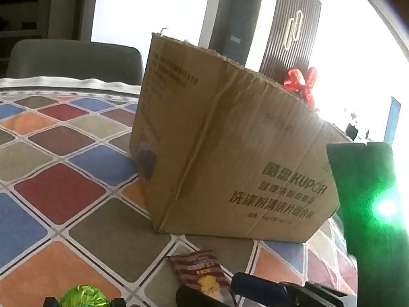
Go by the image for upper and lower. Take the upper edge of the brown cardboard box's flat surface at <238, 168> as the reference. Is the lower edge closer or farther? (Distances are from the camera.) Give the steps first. Normal (right, down, forward): x=0.35, y=0.54, z=-0.76
Result: Farther.
